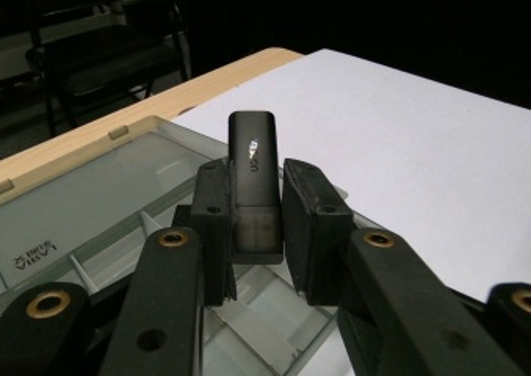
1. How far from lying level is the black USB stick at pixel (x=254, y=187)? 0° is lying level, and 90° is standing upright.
20°
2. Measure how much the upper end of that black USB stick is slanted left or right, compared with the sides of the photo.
left by 3°
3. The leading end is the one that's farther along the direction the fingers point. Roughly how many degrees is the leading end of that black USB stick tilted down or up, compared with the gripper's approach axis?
up by 46°
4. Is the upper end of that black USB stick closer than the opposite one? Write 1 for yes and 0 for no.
0
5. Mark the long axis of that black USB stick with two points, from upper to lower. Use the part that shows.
(x=250, y=111) and (x=258, y=264)
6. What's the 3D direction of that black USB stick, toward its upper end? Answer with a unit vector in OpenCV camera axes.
x=-0.06, y=-0.89, z=0.45
